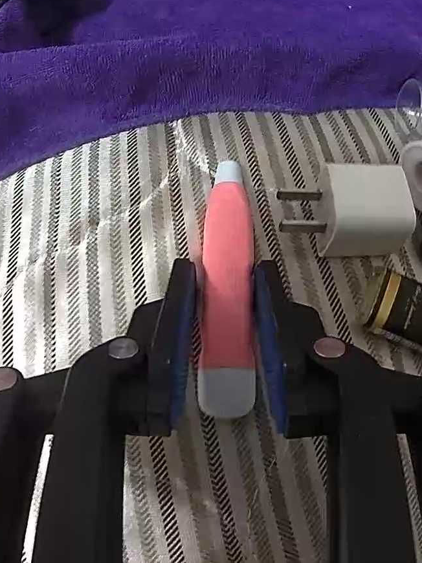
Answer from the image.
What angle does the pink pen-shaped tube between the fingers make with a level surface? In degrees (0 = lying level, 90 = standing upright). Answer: 4°
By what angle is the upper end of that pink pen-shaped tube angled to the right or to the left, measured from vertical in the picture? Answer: 1° to the right
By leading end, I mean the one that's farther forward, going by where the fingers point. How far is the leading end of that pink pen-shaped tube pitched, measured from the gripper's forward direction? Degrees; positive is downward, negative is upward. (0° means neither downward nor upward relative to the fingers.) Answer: -43
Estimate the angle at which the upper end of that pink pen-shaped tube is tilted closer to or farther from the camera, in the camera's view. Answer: 16° farther from the camera
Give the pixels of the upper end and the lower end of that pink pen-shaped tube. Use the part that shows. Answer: (x=228, y=160) and (x=225, y=419)
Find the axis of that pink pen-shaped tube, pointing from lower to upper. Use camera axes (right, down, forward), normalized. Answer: [0.03, -0.96, 0.28]
